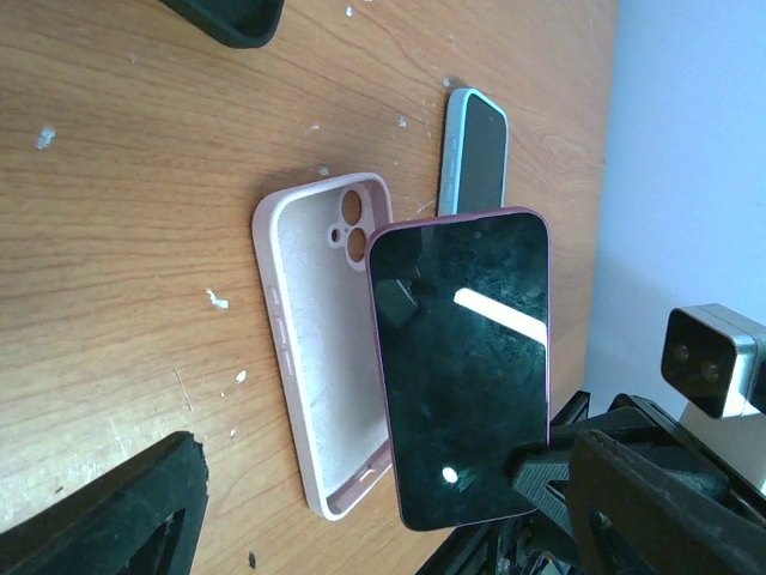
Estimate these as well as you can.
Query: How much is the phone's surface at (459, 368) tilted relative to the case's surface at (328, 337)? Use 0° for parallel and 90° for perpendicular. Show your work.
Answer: Normal (right, down, forward): [0.11, 0.31, -0.94]
Other normal: [0.81, 0.11, -0.57]
Result: 48 degrees
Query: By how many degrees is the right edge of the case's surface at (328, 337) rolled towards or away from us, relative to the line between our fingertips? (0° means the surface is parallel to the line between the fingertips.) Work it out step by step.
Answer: Normal (right, down, forward): [0.81, 0.11, -0.57]
Line between the fingertips: [1.00, -0.01, -0.01]
Result: away by 55 degrees
